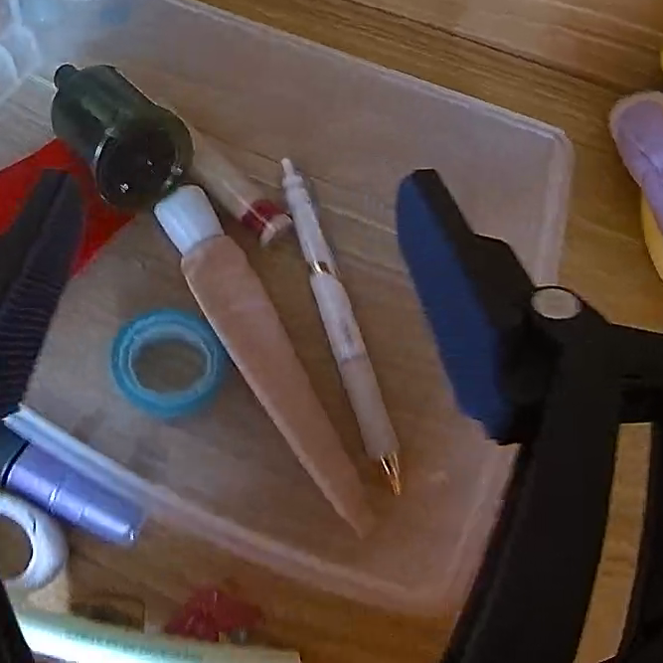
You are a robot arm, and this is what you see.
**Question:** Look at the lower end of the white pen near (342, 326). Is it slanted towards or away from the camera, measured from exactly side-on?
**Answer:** Towards

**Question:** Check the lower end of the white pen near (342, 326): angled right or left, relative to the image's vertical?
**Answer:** Right

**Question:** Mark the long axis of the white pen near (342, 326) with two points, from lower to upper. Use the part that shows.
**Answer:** (396, 492) and (286, 158)

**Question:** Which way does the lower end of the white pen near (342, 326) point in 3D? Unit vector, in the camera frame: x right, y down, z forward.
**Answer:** [0.30, 0.92, -0.24]

